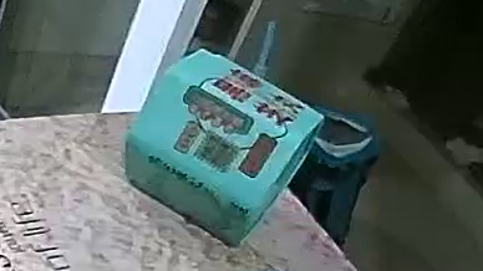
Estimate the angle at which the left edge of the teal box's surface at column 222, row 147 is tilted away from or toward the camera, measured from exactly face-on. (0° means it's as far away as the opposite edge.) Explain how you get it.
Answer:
Normal (right, down, forward): x=-0.12, y=-0.10, z=-0.99
Result: away by 9°
